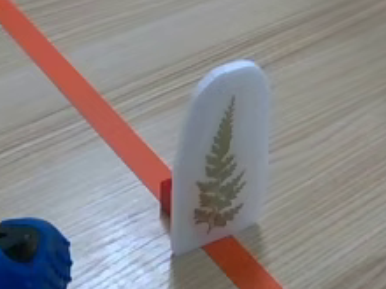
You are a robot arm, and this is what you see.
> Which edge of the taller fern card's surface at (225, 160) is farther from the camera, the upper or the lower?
Lower
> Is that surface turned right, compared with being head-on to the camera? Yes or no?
Yes
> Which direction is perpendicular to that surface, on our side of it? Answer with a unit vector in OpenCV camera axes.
x=0.50, y=0.64, z=-0.58
